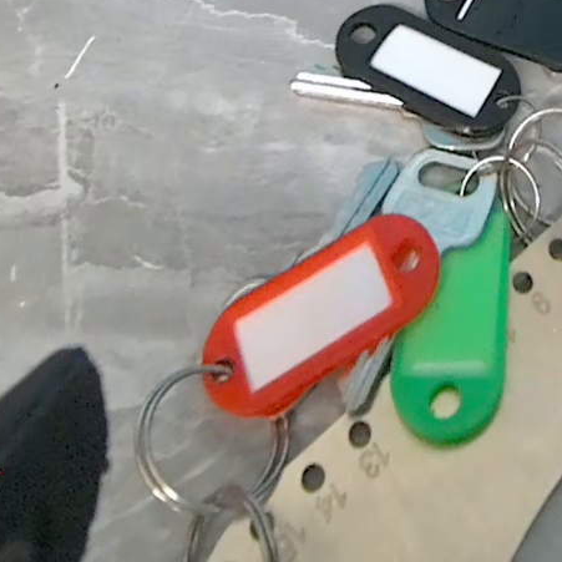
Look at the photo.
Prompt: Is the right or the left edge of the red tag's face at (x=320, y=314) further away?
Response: left

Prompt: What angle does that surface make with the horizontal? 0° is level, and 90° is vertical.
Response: 8°

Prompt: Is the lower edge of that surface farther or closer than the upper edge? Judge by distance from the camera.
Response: closer

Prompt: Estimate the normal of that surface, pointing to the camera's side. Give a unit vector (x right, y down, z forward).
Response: x=-0.32, y=-0.34, z=-0.88

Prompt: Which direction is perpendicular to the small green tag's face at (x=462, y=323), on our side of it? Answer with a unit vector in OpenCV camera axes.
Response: x=-0.20, y=-0.46, z=-0.86

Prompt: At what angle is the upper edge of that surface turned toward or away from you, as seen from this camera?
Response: 25° away

